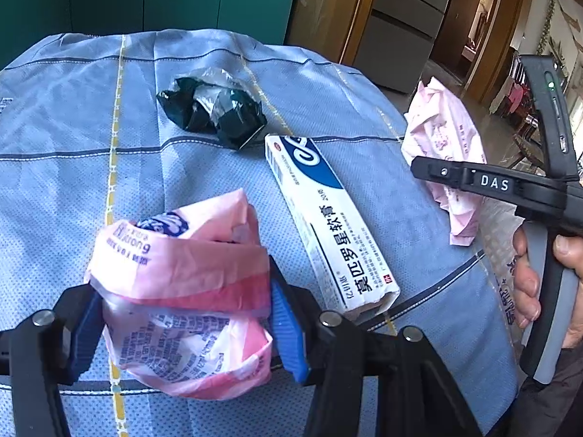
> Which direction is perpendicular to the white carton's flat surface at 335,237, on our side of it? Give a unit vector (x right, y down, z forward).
(0.28, -0.61, -0.74)
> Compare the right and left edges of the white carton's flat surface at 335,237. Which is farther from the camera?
The right edge.
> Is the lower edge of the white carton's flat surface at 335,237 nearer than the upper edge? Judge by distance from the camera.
Yes.
